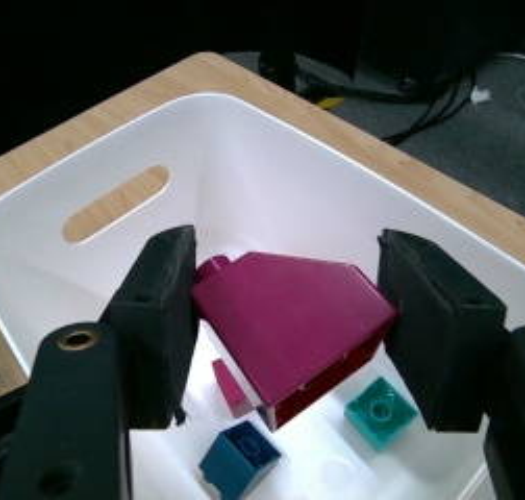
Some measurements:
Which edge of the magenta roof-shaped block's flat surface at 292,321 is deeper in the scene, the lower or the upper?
Upper.
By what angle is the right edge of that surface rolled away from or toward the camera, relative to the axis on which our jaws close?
Toward by 4 degrees.
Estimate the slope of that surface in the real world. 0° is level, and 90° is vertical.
1 degree.
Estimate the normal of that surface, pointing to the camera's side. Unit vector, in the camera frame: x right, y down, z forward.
x=-0.04, y=-0.63, z=-0.77
